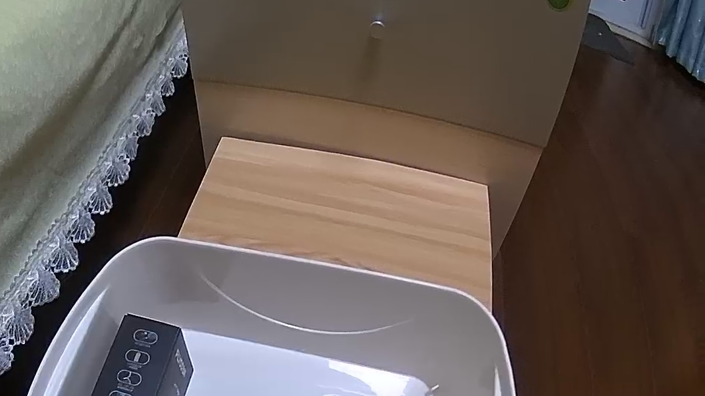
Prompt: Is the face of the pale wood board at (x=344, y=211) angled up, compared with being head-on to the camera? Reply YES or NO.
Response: YES

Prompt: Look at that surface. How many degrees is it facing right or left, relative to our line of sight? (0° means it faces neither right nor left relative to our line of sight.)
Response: Right by 9 deg.

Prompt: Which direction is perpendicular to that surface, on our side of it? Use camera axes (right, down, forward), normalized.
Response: x=0.13, y=-0.71, z=-0.69

